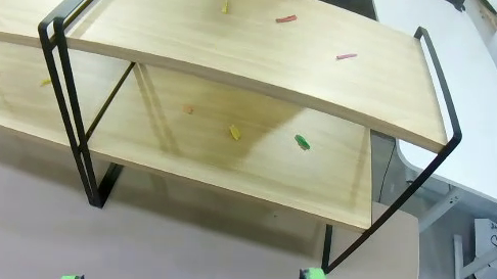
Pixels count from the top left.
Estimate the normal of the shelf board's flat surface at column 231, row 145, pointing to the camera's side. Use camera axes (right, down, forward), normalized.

x=0.19, y=-0.59, z=-0.79

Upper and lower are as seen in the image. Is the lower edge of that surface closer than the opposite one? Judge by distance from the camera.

yes

